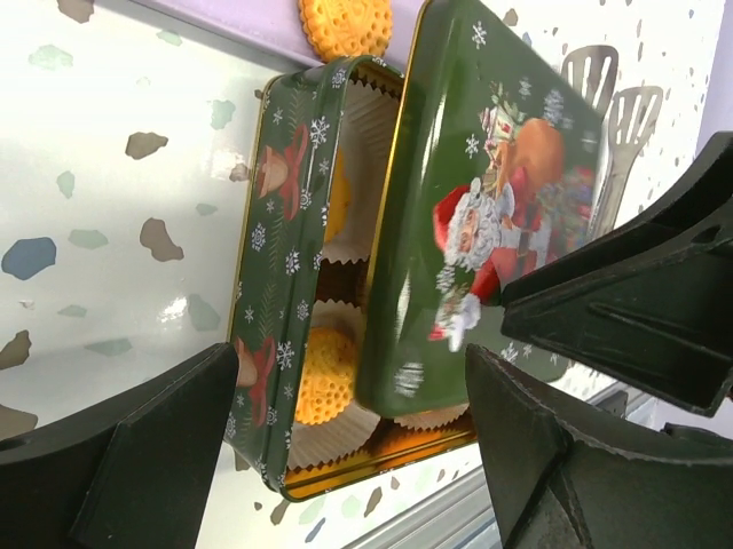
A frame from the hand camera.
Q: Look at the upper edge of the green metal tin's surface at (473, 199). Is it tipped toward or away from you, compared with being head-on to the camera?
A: toward
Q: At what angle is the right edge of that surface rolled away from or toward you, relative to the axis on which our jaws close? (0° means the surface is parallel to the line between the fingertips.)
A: 42° away
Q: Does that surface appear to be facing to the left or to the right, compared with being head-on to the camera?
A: right
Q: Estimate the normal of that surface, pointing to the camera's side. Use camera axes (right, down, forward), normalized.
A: x=0.67, y=0.18, z=-0.72
